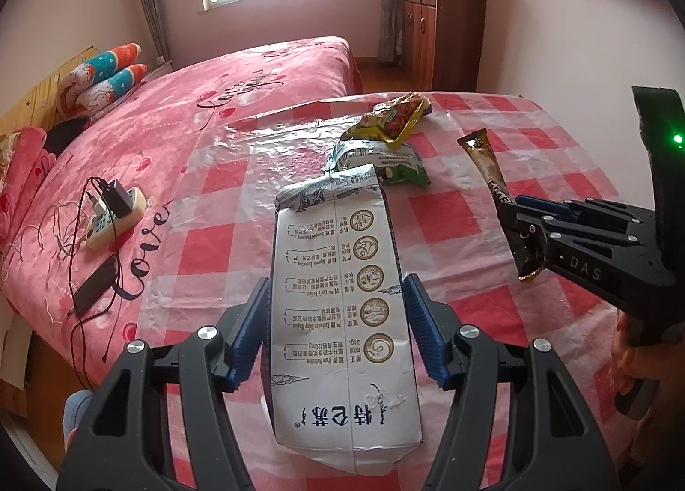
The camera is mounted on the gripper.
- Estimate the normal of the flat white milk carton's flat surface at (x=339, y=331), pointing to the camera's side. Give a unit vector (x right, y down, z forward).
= x=-0.18, y=-0.46, z=-0.87
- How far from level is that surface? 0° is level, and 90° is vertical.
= 8°
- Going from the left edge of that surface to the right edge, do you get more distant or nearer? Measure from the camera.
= Nearer
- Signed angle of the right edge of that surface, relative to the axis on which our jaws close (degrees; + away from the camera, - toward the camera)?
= -12
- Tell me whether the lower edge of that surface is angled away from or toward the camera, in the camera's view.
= Toward
